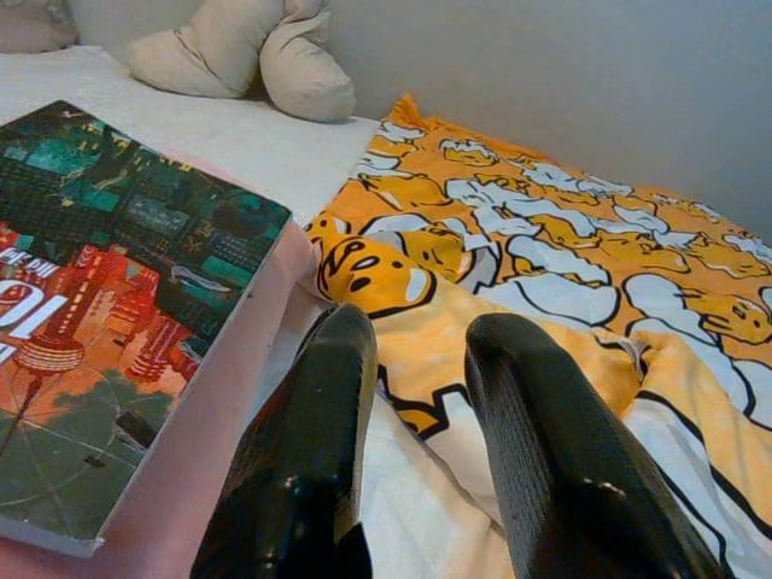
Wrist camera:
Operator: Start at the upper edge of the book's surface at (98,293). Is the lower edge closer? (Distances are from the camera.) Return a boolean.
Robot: True
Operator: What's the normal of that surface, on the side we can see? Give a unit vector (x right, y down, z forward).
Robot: (0.43, -0.70, -0.56)
